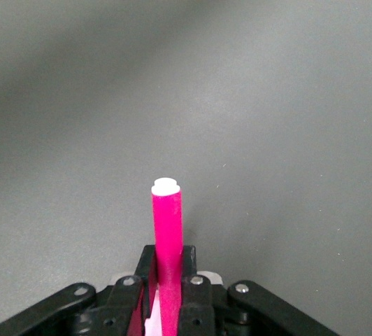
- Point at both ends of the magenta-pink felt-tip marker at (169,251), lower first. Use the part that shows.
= (171,335) and (167,178)
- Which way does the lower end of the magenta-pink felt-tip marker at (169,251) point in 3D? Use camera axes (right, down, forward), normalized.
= (0.01, 0.99, 0.17)
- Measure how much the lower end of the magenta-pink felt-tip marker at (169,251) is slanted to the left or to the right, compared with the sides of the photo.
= 1 degree to the right
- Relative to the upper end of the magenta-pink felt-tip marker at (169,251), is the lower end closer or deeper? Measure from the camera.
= deeper
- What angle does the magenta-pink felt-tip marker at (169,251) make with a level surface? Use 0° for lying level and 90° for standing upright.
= 31 degrees
